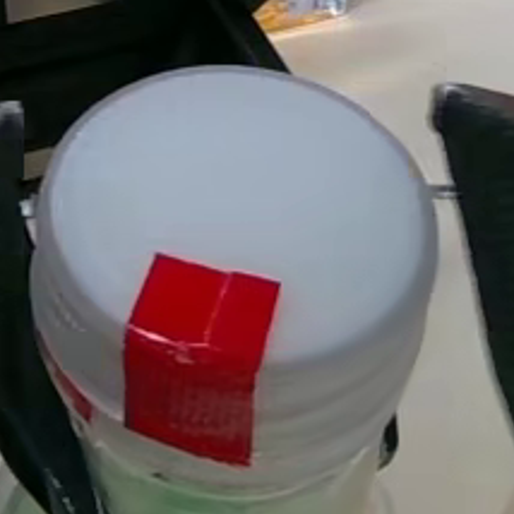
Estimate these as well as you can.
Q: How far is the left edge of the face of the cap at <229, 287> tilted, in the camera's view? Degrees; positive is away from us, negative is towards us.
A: -4
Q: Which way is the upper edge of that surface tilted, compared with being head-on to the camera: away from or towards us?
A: Away from us
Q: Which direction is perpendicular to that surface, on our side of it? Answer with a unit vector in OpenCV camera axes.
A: [0.07, -0.64, -0.76]
